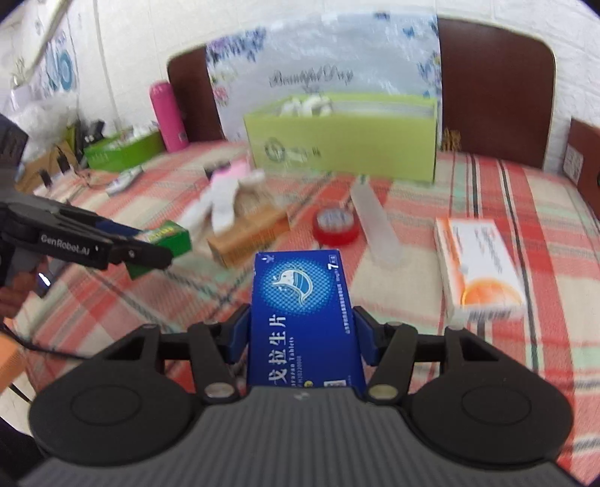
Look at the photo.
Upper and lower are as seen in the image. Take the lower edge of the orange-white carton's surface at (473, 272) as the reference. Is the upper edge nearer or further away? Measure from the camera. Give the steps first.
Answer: Normal (right, down, forward): x=-0.18, y=-0.77, z=-0.61
Result: Further away
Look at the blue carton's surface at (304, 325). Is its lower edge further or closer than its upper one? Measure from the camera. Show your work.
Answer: Normal (right, down, forward): x=-0.04, y=-0.73, z=-0.68
Result: Closer
